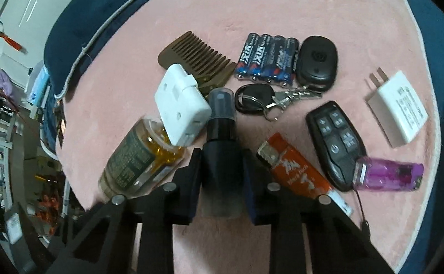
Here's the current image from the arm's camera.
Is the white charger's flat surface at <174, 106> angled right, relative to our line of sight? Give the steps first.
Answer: Normal (right, down, forward): [-0.59, -0.11, -0.80]
Result: nope
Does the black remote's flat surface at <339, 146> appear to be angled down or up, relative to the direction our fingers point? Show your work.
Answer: Normal (right, down, forward): [-0.36, -0.19, -0.91]
Fingers: [-0.02, -0.38, 0.93]
Result: up
